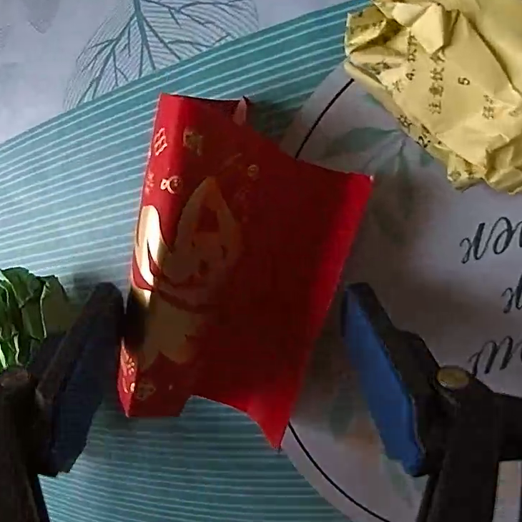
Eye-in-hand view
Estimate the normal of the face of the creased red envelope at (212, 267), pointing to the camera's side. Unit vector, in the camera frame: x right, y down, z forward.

[0.56, 0.29, -0.77]

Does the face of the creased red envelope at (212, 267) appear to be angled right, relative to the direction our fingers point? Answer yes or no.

Yes

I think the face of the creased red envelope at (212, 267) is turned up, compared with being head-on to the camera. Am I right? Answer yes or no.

No

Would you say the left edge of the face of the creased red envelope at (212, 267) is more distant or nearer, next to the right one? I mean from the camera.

Nearer

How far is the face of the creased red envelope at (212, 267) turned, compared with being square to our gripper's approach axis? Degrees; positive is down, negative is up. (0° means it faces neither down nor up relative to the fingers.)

-6

